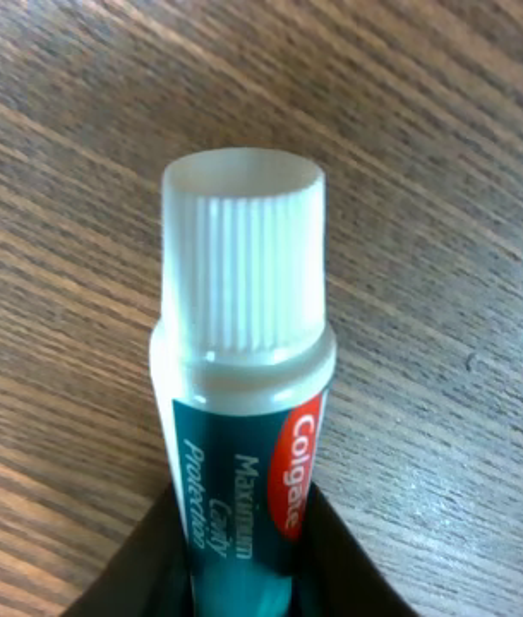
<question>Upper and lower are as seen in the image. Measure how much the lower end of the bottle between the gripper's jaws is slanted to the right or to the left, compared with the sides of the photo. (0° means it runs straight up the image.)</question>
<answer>0°</answer>
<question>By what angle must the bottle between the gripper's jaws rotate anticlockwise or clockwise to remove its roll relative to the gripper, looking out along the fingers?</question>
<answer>turn it clockwise by 1°</answer>
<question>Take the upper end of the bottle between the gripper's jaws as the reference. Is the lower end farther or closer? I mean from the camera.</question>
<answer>farther</answer>
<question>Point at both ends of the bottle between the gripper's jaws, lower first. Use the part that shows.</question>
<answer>241,616 and 239,148</answer>
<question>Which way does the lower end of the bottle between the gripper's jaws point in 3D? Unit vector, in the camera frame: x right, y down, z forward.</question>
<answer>[-0.01, 0.95, 0.31]</answer>
